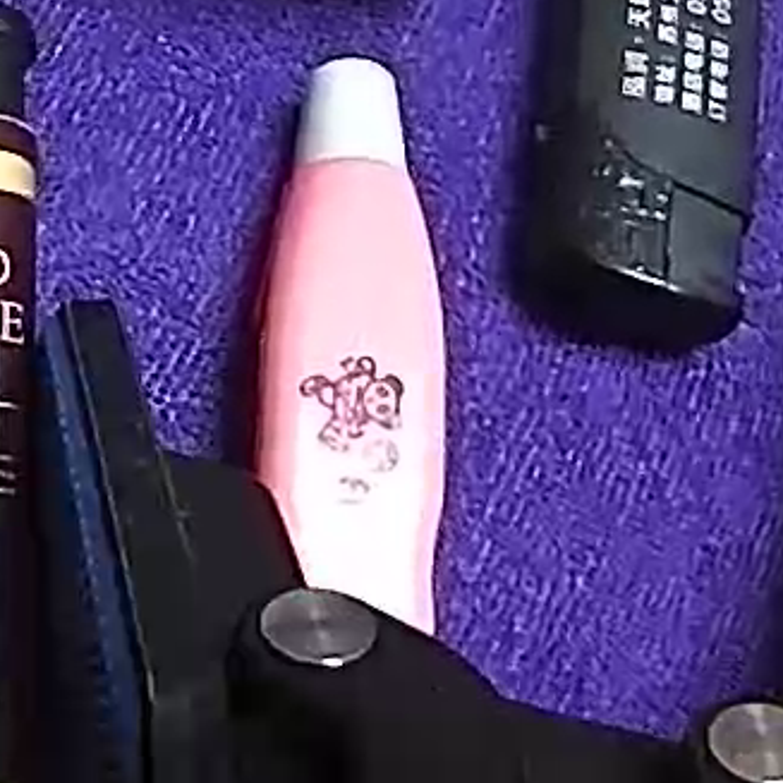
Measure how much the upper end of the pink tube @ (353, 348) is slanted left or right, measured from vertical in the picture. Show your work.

Ends: upper (334, 59); lower (360, 636)
Result: Left by 3 degrees

